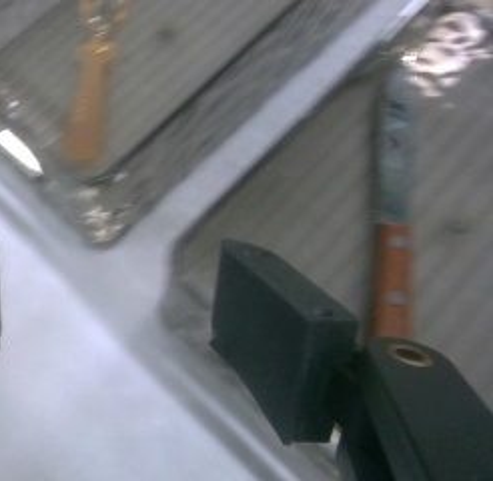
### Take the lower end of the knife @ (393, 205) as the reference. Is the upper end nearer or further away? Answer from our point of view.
further away

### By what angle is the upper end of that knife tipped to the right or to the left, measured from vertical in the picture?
1 deg to the right

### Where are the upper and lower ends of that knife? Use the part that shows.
(394, 68) and (392, 338)

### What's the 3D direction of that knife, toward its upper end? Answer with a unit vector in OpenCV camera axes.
(0.13, -0.88, 0.45)

